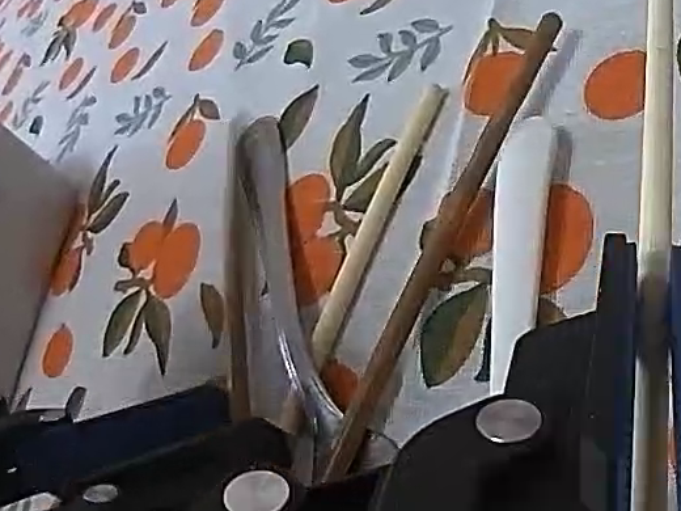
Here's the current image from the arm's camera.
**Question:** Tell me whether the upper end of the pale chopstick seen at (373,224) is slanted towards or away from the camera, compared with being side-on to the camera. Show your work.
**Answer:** Ends: upper (438,84); lower (311,365)
Axis, lower to upper (right, down, forward): x=0.42, y=-0.89, z=0.19
Result: away from the camera

